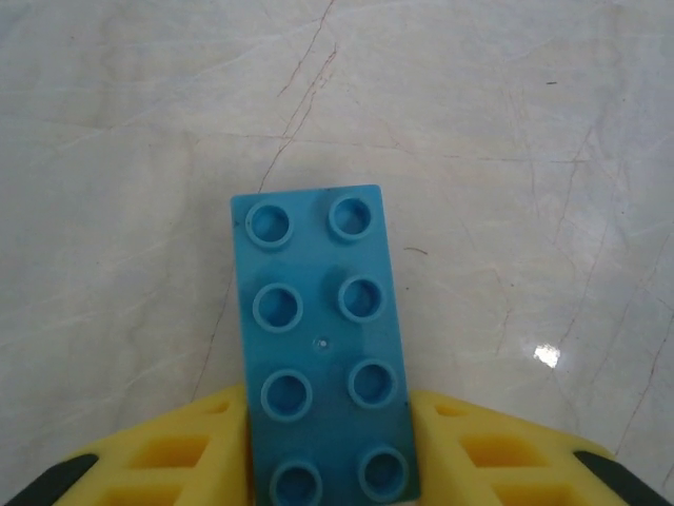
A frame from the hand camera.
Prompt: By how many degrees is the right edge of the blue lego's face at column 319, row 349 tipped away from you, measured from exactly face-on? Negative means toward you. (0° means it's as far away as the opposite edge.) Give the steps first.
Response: Normal (right, down, forward): x=0.13, y=-0.16, z=-0.98
Result: 5

